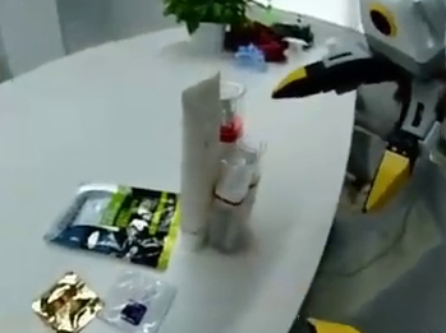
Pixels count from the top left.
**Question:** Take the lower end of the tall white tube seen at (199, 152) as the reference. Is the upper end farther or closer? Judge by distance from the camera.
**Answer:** Closer.

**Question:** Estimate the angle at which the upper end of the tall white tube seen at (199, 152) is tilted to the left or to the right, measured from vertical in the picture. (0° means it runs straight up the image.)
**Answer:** Right by 4 deg.

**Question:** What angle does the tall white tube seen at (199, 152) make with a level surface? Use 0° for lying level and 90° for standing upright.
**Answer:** 88 deg.

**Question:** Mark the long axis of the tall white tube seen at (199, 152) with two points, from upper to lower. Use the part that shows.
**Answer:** (203, 72) and (191, 234)

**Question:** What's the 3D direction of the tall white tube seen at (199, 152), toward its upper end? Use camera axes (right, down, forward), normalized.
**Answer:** (0.13, -0.81, -0.57)

